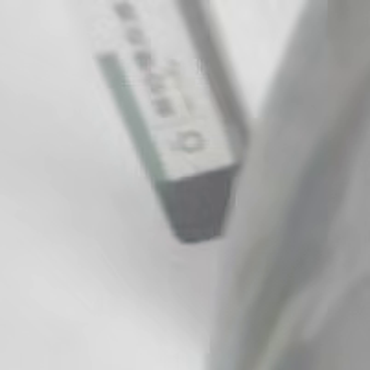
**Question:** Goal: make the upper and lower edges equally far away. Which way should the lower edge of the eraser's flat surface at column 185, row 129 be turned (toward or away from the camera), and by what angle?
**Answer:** turn it 11° toward the camera

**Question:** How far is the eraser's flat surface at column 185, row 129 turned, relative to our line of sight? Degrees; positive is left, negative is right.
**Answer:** 14

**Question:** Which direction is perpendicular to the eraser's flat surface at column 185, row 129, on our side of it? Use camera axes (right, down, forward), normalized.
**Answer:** [-0.24, 0.23, -0.94]

